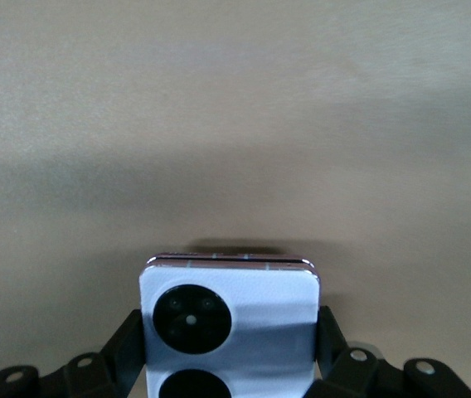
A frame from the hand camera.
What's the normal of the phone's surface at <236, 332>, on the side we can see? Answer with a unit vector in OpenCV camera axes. [-0.03, 0.16, -0.99]
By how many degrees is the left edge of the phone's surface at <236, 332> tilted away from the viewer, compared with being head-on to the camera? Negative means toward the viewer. 2
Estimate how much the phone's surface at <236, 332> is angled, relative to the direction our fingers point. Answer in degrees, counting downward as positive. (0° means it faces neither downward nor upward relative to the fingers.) 3
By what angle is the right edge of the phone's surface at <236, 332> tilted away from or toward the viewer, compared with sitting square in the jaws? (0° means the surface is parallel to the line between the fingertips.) 1 degree away
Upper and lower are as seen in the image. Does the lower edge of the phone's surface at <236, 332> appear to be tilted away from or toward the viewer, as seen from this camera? away
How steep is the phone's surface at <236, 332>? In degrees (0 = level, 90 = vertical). 6 degrees
